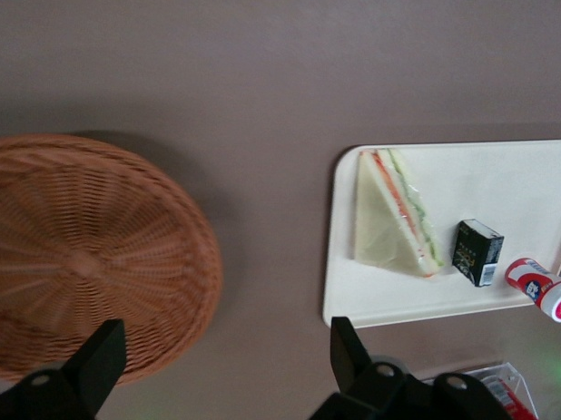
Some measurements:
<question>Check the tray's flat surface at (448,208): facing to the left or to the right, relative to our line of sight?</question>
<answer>To the right</answer>
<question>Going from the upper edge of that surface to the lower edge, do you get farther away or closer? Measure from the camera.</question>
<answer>Farther away</answer>
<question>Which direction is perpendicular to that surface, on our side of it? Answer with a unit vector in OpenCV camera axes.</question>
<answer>[0.21, 0.40, -0.89]</answer>
